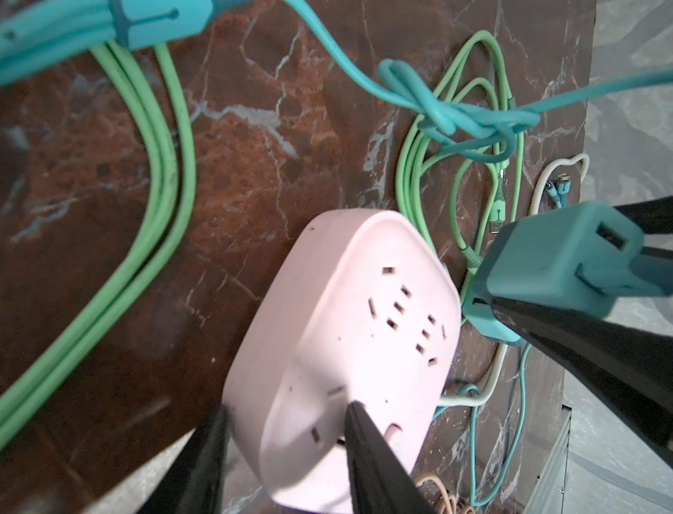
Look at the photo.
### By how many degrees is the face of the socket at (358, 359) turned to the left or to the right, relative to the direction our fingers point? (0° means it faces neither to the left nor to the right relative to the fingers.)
35 deg right

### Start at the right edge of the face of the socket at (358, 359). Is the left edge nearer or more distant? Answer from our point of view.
nearer

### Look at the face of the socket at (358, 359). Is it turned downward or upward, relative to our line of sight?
down

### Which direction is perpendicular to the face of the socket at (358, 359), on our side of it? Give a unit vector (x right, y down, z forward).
(0.70, 0.12, -0.71)

